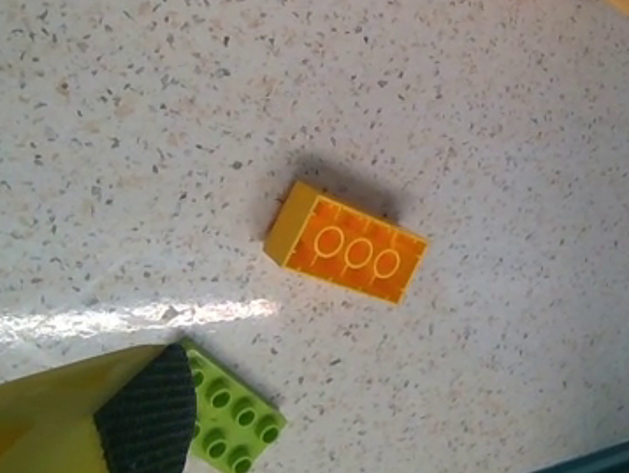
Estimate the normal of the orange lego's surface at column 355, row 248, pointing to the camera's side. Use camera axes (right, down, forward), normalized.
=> (0.45, 0.37, -0.82)
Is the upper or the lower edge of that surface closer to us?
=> upper
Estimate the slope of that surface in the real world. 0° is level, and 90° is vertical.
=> 1°
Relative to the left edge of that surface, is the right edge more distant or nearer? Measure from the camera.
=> more distant
